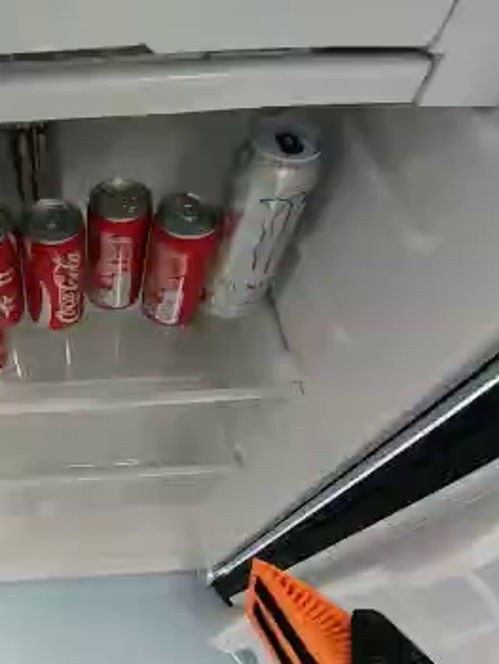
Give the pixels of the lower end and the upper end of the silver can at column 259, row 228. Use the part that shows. column 229, row 318 and column 294, row 121
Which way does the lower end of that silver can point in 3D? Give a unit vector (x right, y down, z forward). (-0.24, 0.72, 0.65)
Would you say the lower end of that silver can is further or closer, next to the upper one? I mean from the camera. Further.
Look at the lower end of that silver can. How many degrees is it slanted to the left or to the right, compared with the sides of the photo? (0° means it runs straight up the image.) To the left by 18°.
